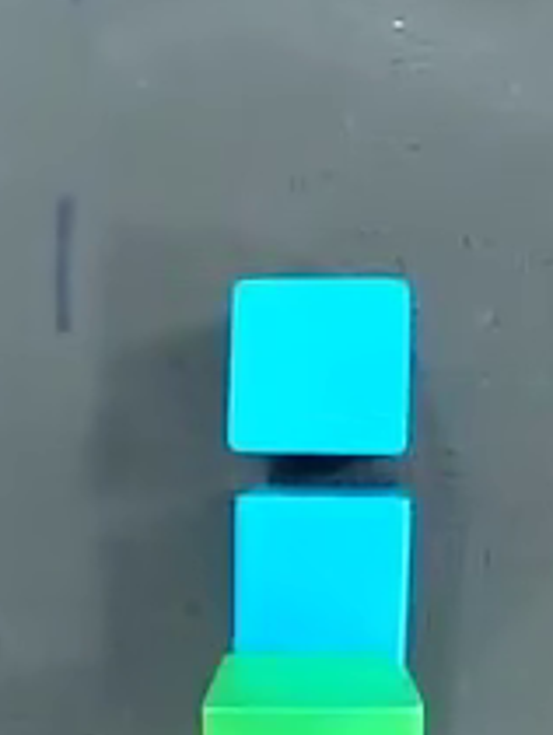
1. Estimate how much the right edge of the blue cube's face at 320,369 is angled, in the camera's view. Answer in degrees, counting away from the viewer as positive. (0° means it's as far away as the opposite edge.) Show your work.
Normal (right, down, forward): (-0.13, -0.13, -0.98)
Result: -4
